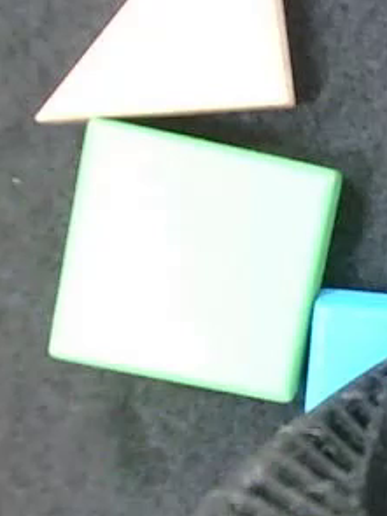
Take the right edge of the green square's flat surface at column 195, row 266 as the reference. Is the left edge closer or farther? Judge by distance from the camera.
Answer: Farther.
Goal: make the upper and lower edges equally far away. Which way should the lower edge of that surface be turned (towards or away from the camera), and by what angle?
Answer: Turn it 6° towards the camera.
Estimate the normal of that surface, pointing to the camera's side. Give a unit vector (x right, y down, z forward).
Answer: [-0.32, 0.09, -0.94]
